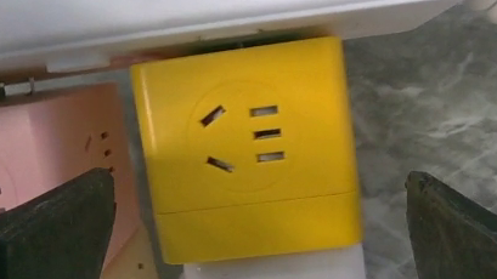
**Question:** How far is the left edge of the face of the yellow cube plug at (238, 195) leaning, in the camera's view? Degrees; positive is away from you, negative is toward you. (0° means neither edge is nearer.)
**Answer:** 8

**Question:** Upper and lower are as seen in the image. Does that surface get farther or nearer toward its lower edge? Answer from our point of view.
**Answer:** Farther

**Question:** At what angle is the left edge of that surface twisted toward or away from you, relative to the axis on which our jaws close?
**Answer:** Away by 3°

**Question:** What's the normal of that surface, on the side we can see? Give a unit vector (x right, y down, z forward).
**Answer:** [-0.11, 0.14, -0.98]

